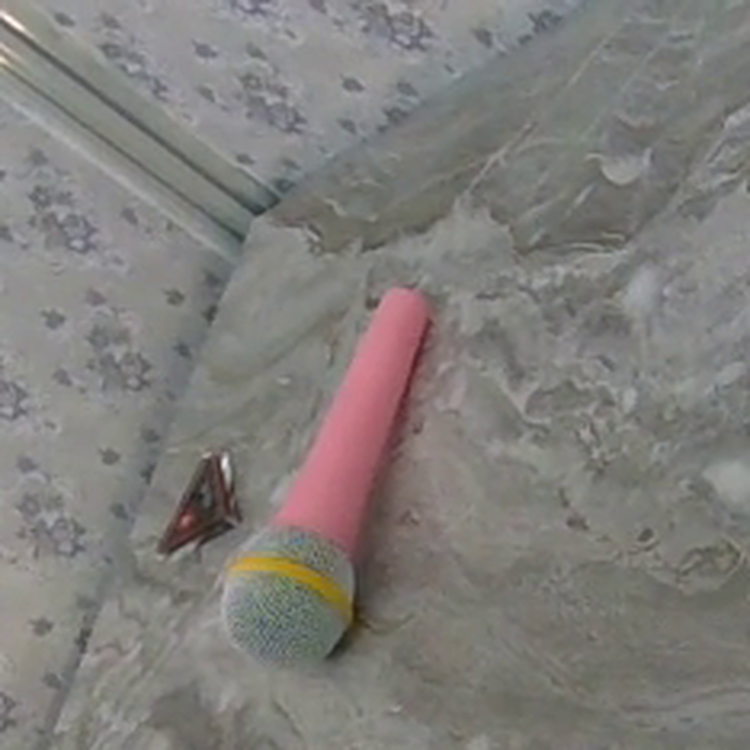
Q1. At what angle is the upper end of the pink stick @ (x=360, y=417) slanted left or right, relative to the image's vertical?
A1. right by 23 degrees

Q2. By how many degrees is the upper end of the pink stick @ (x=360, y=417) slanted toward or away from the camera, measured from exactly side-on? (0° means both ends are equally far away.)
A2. away by 37 degrees

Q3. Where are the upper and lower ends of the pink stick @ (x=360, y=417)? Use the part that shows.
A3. (x=414, y=291) and (x=309, y=536)

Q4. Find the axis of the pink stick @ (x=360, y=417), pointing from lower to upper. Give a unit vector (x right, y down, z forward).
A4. [0.31, -0.71, 0.63]

